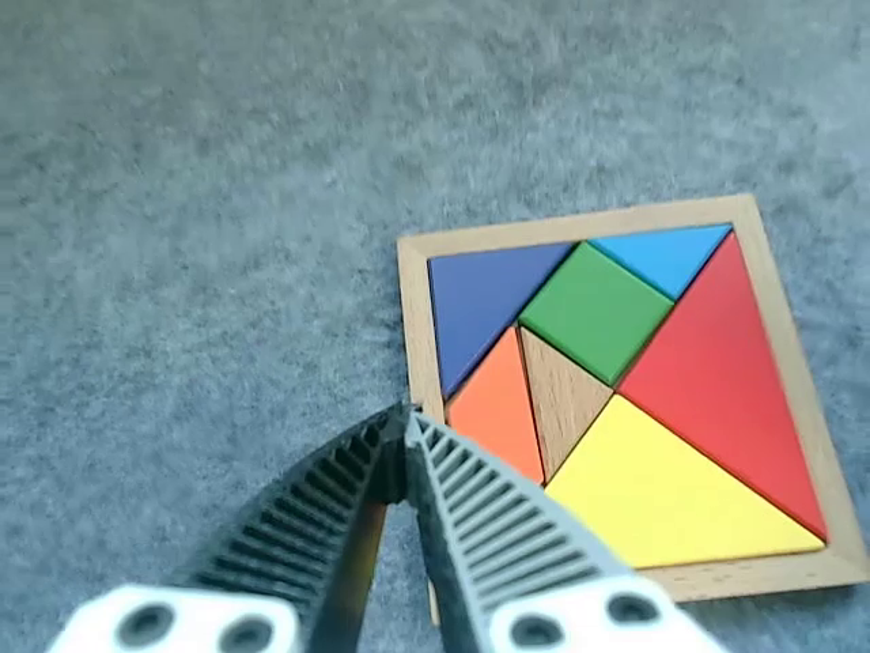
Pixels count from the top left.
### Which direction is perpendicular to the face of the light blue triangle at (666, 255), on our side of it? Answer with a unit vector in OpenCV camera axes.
[-0.08, -0.37, -0.93]

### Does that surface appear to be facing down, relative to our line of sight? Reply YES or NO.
NO

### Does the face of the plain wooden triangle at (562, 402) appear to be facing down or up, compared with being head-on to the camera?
Up

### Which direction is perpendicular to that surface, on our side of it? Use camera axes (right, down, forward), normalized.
[-0.07, -0.35, -0.93]

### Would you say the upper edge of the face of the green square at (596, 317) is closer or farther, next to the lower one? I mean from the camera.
Farther

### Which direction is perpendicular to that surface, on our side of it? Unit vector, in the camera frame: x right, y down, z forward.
[-0.08, -0.36, -0.93]

